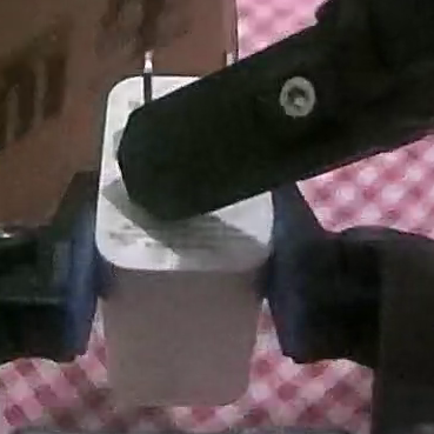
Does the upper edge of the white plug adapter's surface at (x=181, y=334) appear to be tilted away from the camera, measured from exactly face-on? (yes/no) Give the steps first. Normal (right, down, forward): (0.00, 0.77, -0.64)
Result: no
